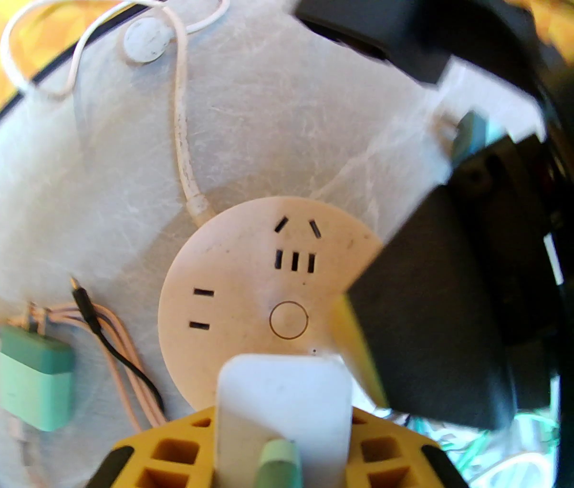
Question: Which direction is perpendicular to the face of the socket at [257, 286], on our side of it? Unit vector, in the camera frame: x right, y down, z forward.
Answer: [0.06, -0.25, -0.97]

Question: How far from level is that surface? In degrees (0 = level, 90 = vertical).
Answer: 3 degrees

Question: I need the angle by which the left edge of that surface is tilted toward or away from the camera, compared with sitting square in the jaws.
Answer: 2 degrees away from the camera

